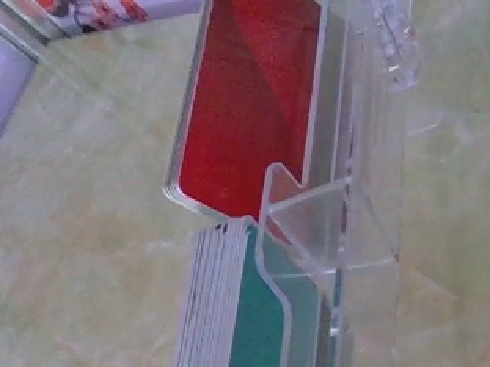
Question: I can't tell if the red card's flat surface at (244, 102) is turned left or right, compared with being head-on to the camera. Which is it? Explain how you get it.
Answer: Normal (right, down, forward): [0.43, -0.45, -0.78]
Result: right

